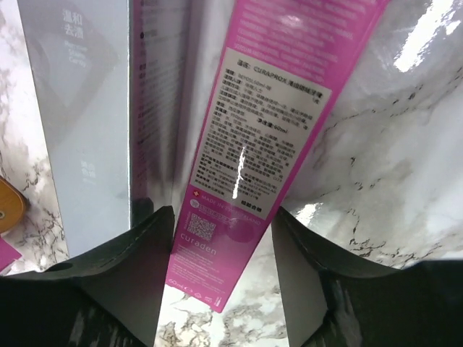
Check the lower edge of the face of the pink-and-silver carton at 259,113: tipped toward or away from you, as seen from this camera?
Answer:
away from me
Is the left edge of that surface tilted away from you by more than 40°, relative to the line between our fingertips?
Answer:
no
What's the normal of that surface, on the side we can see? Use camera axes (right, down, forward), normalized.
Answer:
x=-0.27, y=0.44, z=-0.86
